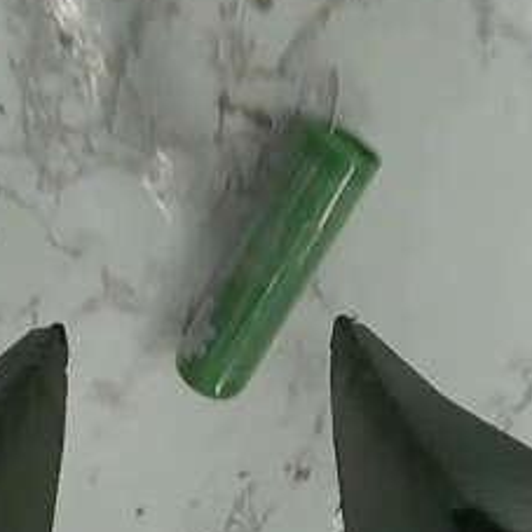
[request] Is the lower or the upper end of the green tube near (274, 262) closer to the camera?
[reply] upper
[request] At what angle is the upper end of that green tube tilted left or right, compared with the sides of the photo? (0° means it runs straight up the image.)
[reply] 30 degrees right
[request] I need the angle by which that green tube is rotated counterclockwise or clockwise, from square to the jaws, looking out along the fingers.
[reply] 31 degrees clockwise
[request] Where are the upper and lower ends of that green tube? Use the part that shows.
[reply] (348, 132) and (199, 392)
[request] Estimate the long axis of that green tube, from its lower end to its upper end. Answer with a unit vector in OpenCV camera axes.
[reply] x=0.47, y=-0.82, z=-0.32
